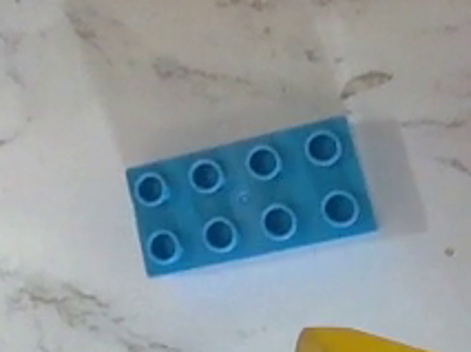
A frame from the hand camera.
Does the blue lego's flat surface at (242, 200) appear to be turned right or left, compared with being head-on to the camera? left
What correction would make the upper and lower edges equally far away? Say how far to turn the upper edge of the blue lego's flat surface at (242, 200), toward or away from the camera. turn it 1 deg toward the camera
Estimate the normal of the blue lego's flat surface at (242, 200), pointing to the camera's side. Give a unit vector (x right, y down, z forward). x=-0.19, y=-0.05, z=-0.98
